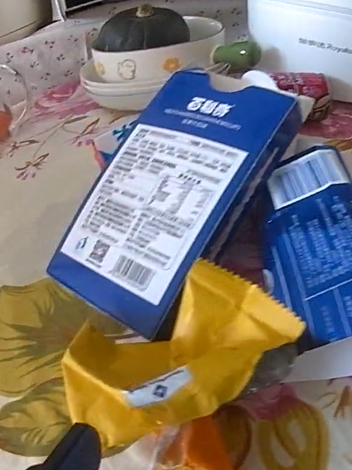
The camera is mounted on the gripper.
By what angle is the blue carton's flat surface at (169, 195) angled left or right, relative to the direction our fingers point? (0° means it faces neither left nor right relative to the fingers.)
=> left by 12°
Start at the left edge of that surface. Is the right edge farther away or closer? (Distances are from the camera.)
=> closer
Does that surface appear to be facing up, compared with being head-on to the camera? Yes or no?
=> yes
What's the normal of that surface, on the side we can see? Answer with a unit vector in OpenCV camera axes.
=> [-0.37, -0.38, -0.85]
